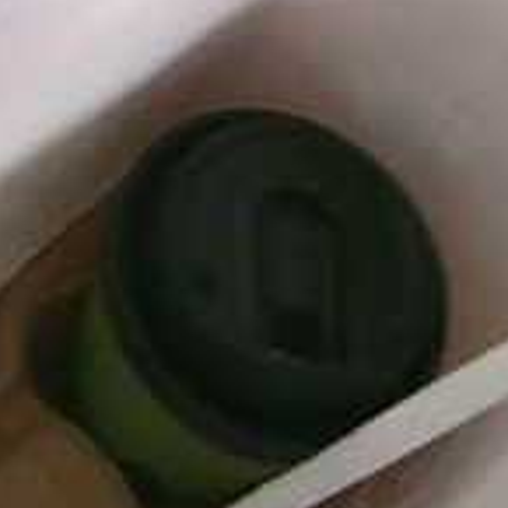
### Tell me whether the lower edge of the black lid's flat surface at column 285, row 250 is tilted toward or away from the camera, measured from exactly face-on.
Toward the camera.

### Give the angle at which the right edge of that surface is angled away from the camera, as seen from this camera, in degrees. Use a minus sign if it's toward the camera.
19

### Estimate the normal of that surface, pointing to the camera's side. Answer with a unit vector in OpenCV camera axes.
(0.28, -0.41, -0.87)

